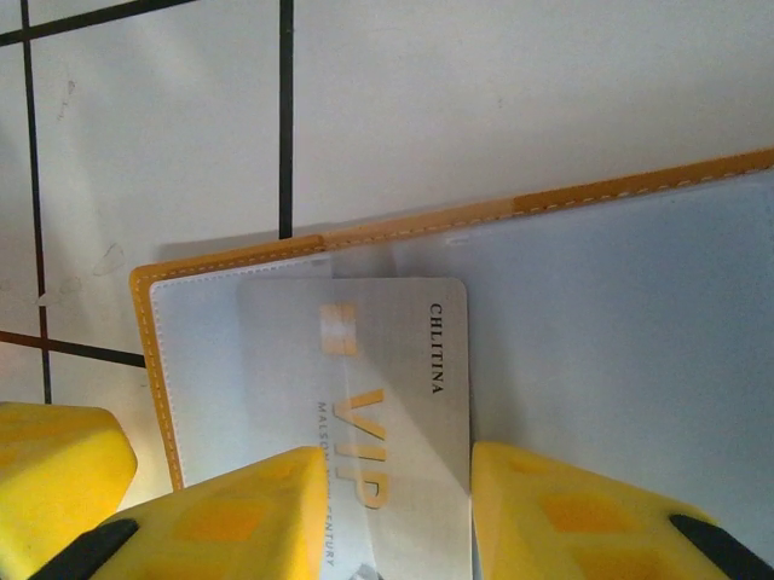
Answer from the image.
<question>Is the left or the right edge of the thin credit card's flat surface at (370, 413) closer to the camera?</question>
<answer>right</answer>
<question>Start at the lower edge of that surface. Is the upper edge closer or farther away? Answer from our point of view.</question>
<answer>closer</answer>
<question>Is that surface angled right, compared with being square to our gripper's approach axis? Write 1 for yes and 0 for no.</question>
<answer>0</answer>
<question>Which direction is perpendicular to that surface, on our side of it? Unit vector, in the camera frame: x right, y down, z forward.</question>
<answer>(-0.40, 0.09, -0.91)</answer>
